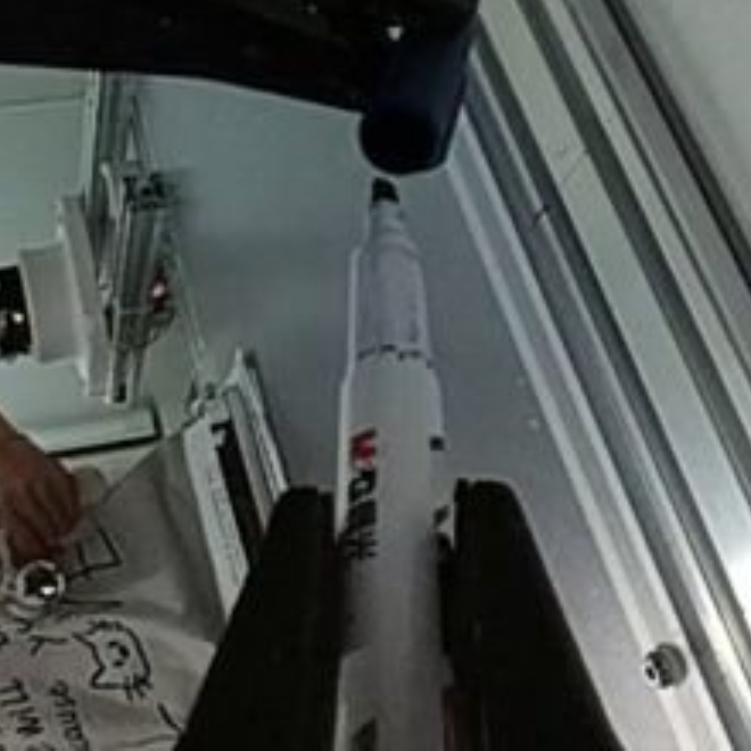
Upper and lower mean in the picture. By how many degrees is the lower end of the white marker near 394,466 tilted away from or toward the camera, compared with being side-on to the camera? Toward the camera by 50 deg.
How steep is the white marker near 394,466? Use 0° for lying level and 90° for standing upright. 24 deg.
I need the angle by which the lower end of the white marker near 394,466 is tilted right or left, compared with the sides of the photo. 0 deg.
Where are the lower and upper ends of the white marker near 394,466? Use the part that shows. 396,749 and 393,182
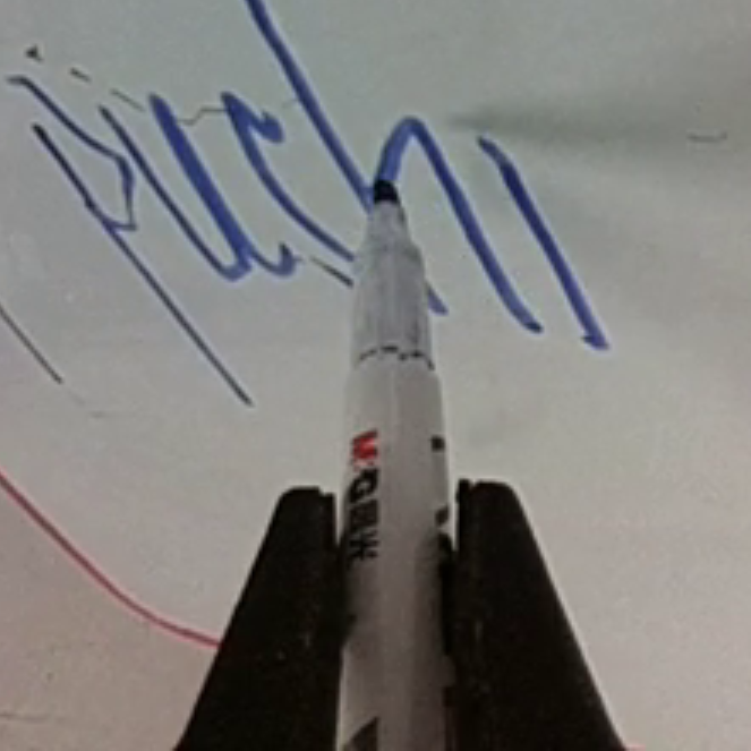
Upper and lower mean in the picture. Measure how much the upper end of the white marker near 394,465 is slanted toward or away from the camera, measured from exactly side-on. Away from the camera by 60 deg.
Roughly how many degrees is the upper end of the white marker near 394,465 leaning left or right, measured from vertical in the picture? 0 deg.
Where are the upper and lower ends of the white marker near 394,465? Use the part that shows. 392,181 and 396,749
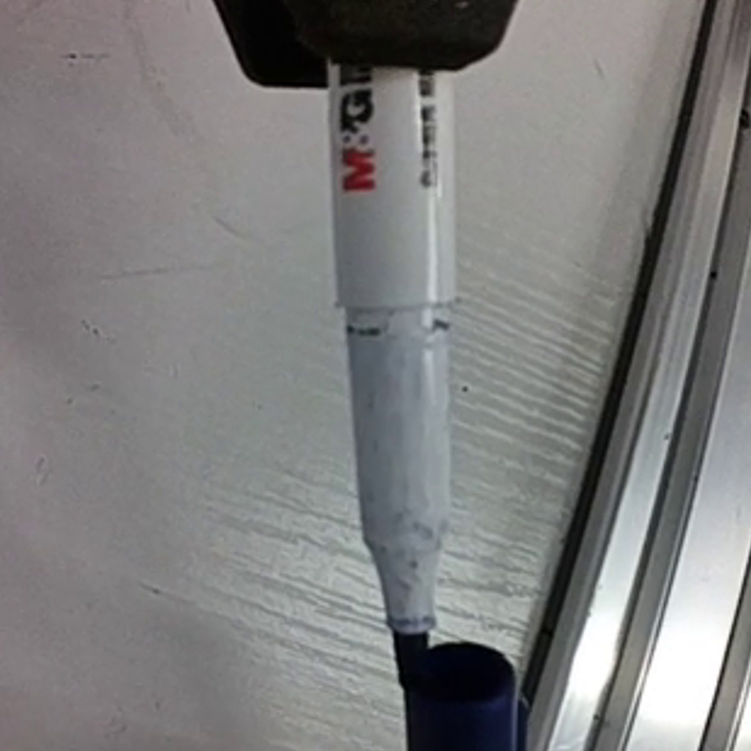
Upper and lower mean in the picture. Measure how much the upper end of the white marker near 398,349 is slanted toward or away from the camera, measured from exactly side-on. Toward the camera by 12 deg.
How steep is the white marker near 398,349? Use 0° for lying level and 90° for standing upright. 25 deg.
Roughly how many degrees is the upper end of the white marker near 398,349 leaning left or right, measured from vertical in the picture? Left by 1 deg.
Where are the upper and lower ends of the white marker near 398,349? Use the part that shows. 397,64 and 404,634
